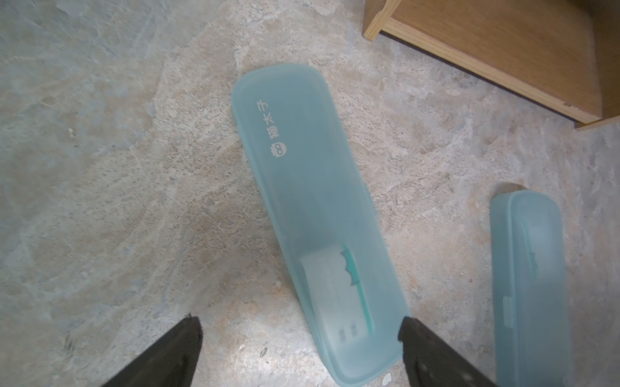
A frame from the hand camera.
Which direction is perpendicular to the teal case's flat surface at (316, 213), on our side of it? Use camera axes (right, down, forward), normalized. (0.36, -0.24, -0.90)
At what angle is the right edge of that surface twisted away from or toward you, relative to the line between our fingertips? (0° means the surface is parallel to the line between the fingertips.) 19 deg away
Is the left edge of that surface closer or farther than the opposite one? closer
